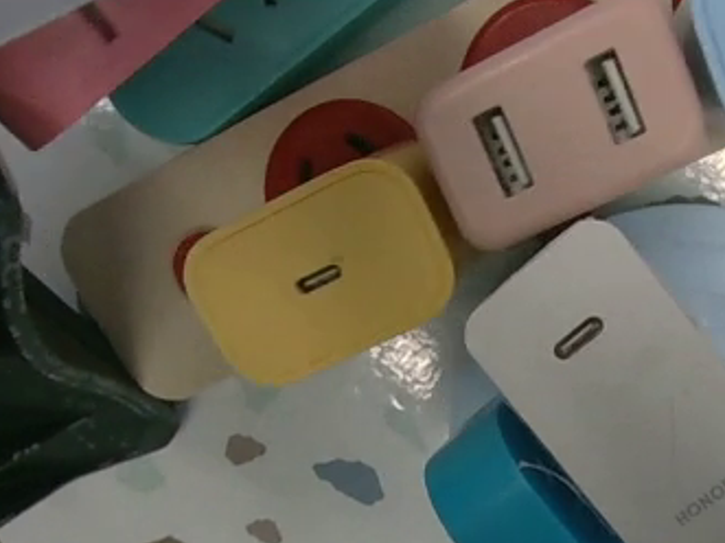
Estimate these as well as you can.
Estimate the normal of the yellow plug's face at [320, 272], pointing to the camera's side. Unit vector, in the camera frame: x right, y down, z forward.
[-0.21, 0.20, -0.96]

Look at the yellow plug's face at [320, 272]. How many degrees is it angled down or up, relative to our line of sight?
Down by 12 degrees.

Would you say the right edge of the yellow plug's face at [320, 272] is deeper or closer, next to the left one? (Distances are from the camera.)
Closer.

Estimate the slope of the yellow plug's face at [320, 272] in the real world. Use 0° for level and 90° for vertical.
4 degrees.

